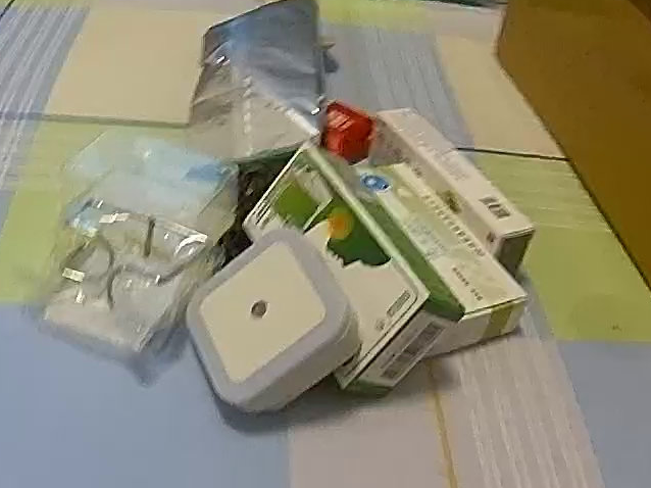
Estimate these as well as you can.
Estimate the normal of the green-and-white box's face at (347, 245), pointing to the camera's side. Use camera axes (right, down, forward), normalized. [-0.62, -0.29, -0.73]
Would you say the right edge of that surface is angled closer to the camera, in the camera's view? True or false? true
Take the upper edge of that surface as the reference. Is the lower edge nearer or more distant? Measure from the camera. nearer
